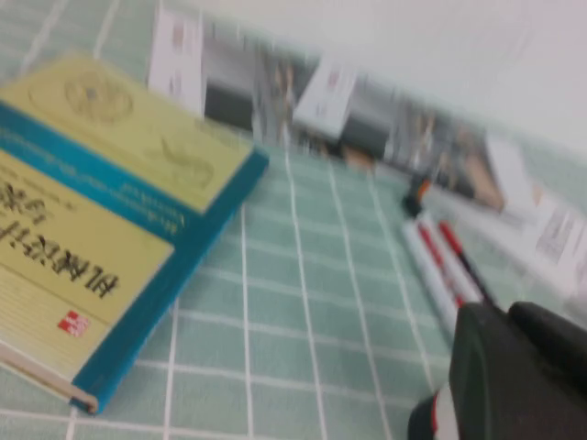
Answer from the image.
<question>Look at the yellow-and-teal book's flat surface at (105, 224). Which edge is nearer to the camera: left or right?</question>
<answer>Left</answer>
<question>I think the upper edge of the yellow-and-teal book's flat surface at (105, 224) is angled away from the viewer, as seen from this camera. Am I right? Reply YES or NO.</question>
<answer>YES</answer>
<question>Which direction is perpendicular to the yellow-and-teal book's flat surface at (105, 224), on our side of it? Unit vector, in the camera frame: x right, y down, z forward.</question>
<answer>[0.41, -0.68, -0.61]</answer>
